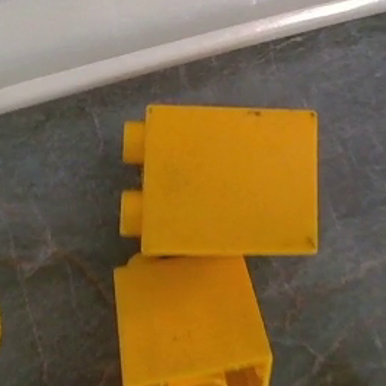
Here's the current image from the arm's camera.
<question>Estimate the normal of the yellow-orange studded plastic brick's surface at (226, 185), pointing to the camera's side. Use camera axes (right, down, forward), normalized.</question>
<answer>x=0.09, y=0.02, z=-1.00</answer>
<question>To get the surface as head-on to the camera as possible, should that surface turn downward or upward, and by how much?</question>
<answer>0°</answer>
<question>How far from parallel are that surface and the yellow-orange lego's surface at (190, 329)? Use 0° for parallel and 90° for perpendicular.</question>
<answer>39°</answer>
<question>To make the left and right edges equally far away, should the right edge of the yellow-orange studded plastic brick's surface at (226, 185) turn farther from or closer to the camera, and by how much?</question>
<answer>turn it closer to the camera by 9°</answer>
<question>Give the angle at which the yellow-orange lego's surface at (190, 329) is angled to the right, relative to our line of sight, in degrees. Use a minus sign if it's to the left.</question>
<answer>3</answer>
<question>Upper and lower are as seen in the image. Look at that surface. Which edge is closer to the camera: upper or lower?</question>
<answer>the lower edge</answer>
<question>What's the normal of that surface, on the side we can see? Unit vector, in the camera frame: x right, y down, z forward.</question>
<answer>x=0.05, y=-0.62, z=-0.78</answer>
